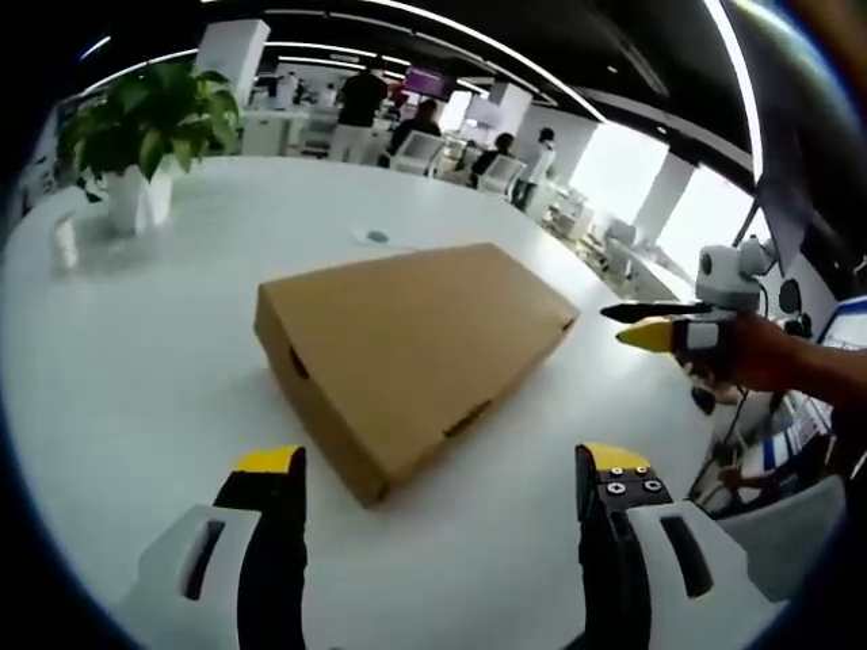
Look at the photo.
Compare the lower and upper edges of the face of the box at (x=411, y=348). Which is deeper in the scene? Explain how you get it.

Normal (right, down, forward): x=0.31, y=-0.72, z=-0.62
Result: the upper edge

